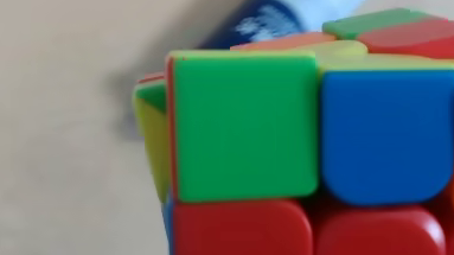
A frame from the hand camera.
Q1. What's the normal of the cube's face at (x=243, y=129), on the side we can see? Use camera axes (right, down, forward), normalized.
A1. (0.04, 0.18, -0.98)

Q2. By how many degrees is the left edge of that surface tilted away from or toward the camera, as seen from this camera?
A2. toward the camera by 4 degrees

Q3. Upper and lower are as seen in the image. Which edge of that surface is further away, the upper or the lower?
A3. the lower edge

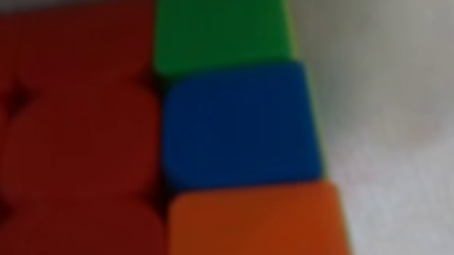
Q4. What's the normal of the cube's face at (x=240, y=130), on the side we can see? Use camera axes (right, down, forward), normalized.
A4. (-0.08, -0.66, -0.74)

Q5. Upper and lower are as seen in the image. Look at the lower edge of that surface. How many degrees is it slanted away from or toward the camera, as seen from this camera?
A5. toward the camera by 42 degrees

